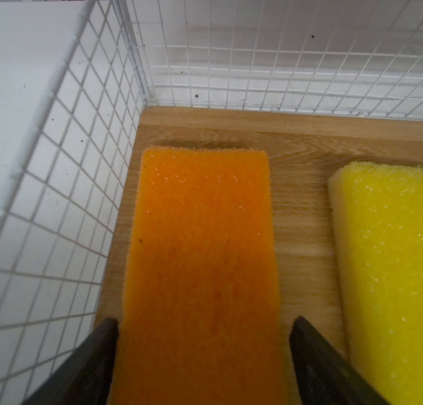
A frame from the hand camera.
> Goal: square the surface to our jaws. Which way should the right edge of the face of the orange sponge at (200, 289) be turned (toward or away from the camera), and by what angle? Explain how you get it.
Normal (right, down, forward): (0.03, -0.40, -0.92)
Line between the fingertips: (1.00, 0.00, 0.05)
Result: Turn it 1 degree away from the camera
